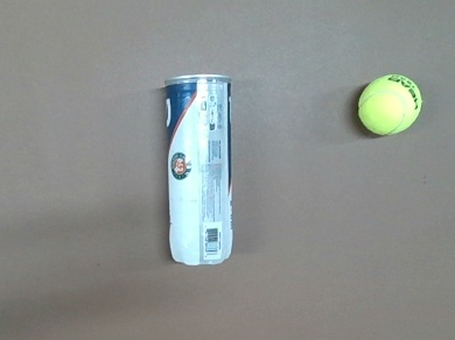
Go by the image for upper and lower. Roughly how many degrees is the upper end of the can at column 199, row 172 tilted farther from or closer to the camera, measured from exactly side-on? 4° closer
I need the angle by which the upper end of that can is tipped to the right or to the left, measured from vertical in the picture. 2° left
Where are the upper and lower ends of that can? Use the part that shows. column 195, row 75 and column 203, row 264
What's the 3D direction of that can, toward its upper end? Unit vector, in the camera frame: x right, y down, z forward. x=-0.03, y=-1.00, z=-0.07
